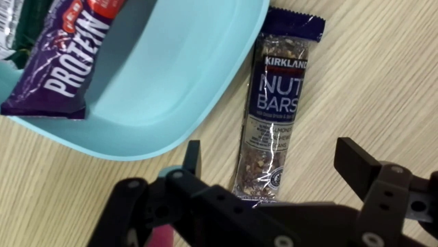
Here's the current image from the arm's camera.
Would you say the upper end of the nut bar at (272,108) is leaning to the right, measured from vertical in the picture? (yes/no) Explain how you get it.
Ends: upper (291,9); lower (254,201)
Result: Yes
